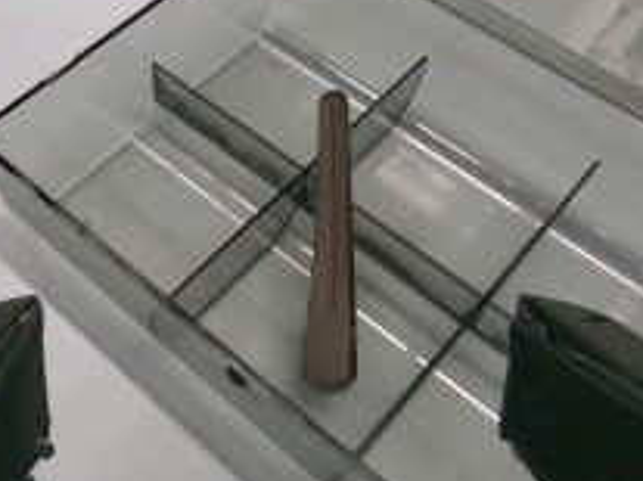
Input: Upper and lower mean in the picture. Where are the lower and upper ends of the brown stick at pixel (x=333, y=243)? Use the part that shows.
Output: (x=330, y=389) and (x=335, y=91)
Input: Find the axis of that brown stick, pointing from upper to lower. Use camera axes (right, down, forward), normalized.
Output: [-0.02, 0.93, -0.37]
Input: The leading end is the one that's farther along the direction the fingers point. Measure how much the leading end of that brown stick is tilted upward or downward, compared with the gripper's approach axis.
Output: Up by 56 degrees
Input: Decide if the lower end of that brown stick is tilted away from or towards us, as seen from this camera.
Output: Towards
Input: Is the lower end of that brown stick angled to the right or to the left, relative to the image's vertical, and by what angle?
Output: Left by 1 degree
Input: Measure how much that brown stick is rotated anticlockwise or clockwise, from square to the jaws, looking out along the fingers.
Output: Clockwise by 4 degrees
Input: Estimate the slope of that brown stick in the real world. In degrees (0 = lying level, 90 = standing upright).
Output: 9 degrees
